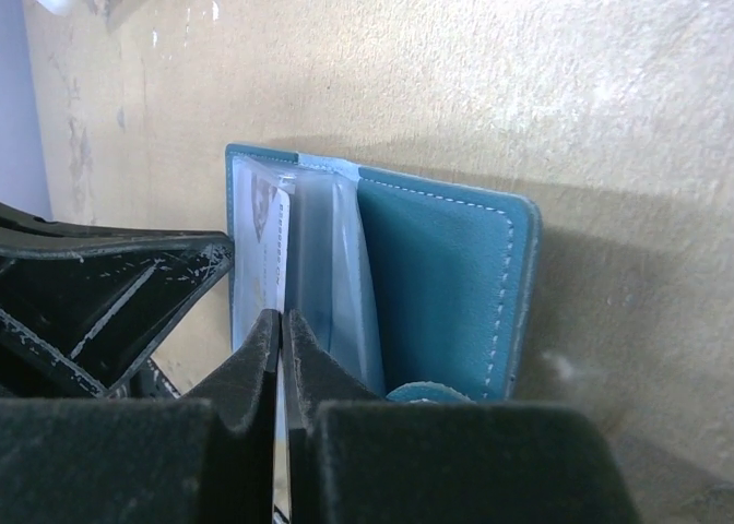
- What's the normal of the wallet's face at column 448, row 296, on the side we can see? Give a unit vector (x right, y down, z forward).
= (-0.78, 0.14, -0.61)
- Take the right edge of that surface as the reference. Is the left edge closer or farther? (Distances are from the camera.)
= farther
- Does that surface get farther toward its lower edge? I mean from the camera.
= yes
